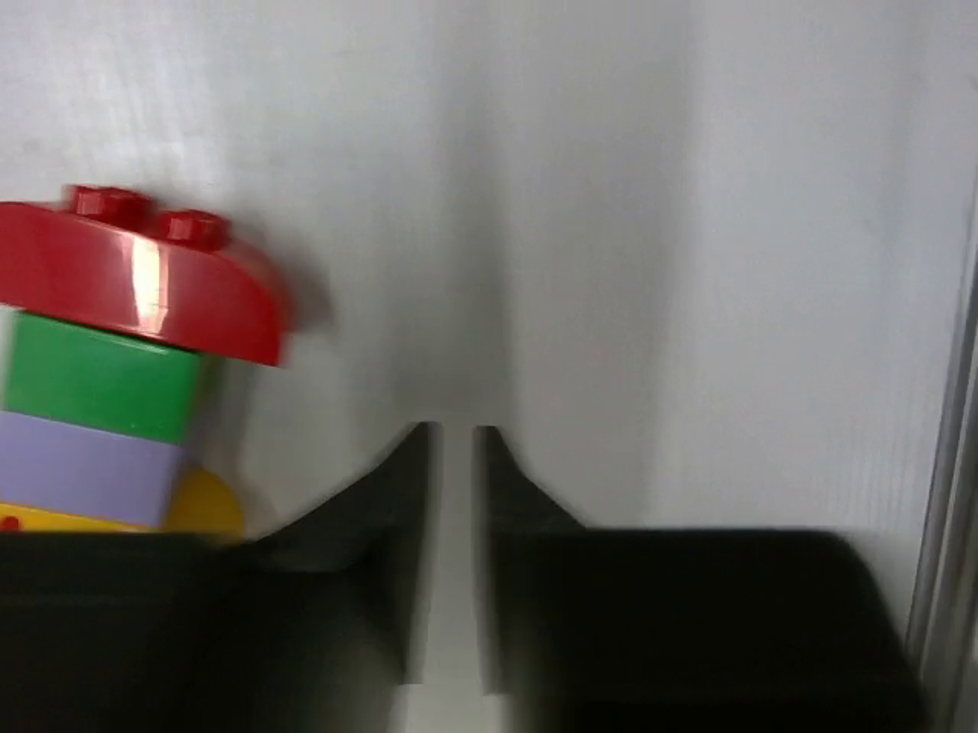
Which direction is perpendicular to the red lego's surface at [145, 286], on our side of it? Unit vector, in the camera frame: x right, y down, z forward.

x=0.25, y=0.25, z=-0.93

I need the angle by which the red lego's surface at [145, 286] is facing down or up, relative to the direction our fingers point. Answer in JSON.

{"direction": "up", "degrees": 35}

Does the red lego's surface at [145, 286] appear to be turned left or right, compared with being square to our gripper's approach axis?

Right.

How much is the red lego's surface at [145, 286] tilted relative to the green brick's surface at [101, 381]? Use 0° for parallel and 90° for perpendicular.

1°.

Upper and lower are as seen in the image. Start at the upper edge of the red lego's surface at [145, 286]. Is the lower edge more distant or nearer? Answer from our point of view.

More distant.

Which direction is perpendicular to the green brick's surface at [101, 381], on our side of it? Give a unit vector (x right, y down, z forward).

x=0.23, y=0.25, z=-0.94

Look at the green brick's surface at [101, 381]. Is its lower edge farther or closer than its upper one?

Farther.

